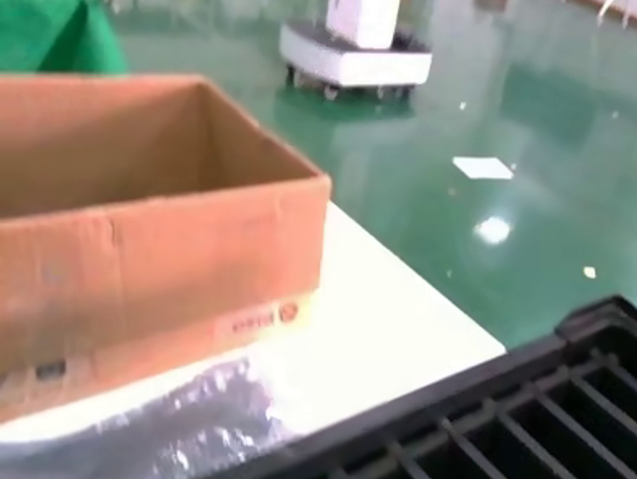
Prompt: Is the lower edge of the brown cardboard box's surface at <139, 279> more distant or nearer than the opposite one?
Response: More distant.

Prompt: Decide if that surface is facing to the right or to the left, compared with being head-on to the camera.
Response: Right.

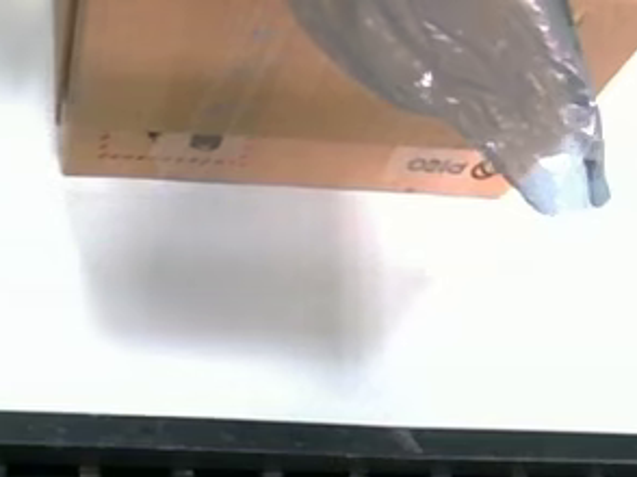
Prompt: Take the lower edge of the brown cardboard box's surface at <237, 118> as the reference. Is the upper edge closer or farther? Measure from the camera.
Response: Closer.

